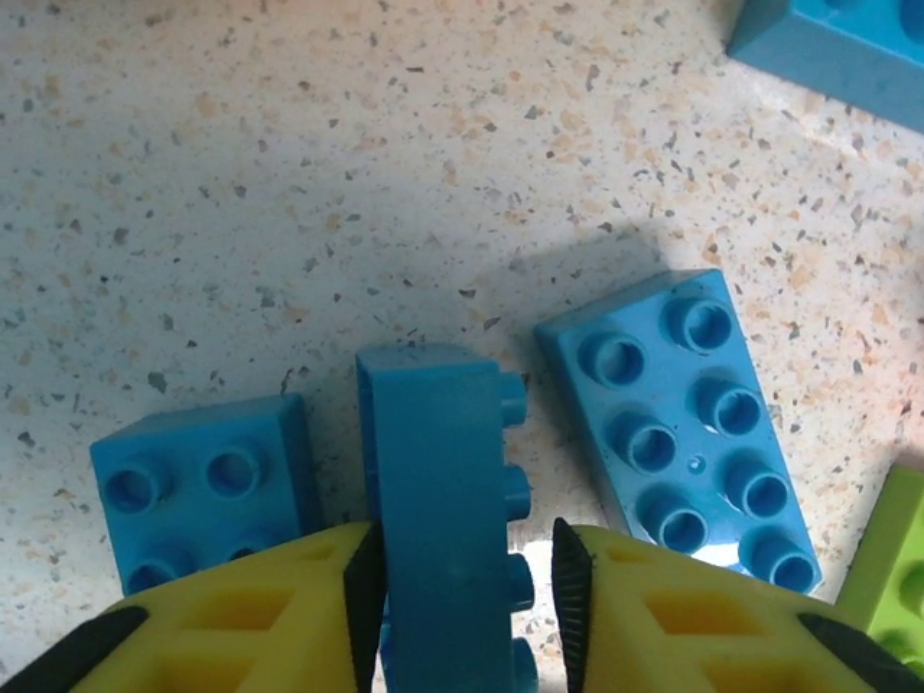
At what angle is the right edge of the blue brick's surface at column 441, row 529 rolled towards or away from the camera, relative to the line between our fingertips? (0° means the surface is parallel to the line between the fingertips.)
9 degrees away
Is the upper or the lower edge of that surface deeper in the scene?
Lower
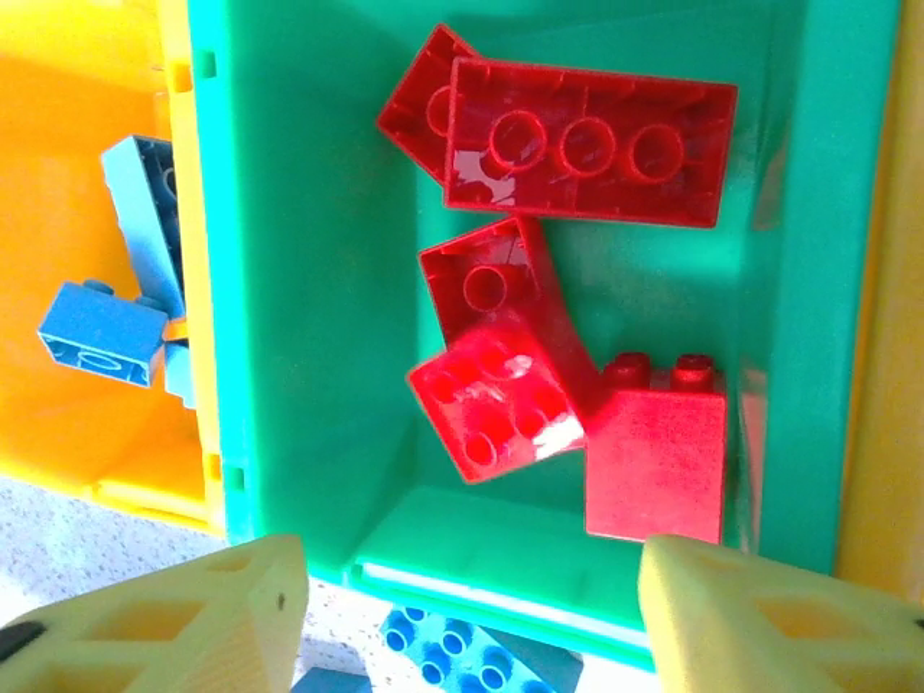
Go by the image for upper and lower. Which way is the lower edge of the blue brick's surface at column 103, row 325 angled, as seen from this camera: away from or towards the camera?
Towards
